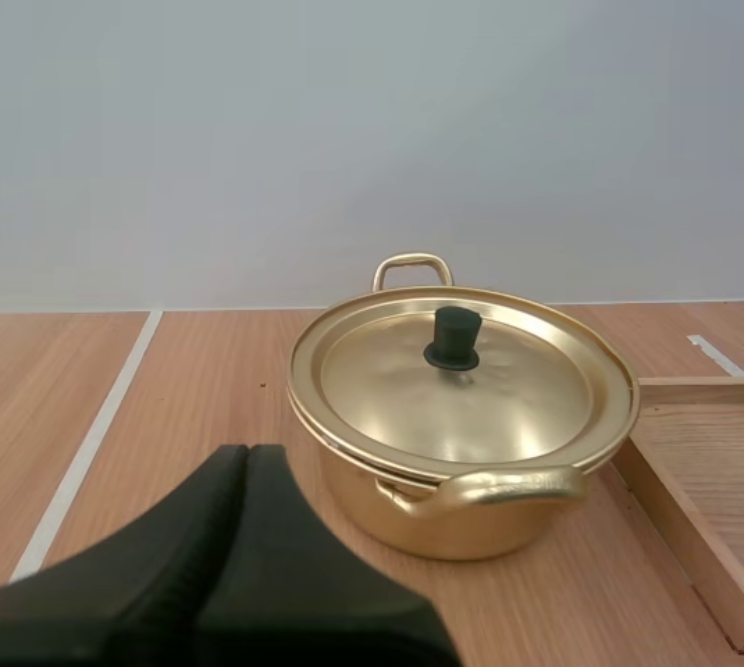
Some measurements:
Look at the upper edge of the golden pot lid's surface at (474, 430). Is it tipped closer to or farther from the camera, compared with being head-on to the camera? farther
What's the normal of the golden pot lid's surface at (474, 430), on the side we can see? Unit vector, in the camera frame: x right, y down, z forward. (0.01, -0.87, -0.49)
